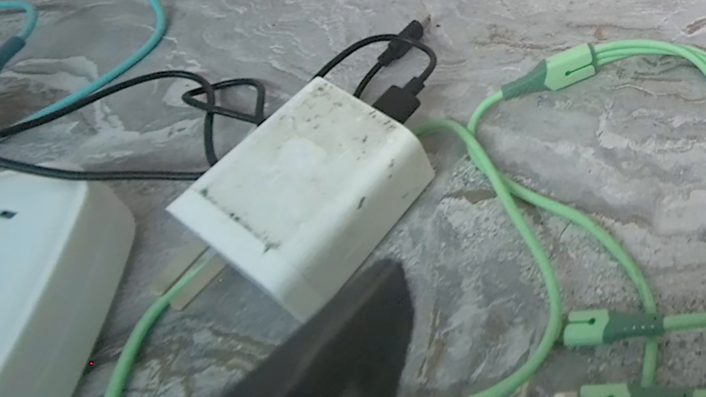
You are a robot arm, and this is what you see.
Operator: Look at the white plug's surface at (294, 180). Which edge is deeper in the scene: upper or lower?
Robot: Upper.
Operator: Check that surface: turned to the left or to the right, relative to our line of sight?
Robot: Left.
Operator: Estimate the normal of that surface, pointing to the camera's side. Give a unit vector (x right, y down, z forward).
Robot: x=-0.33, y=-0.50, z=-0.80
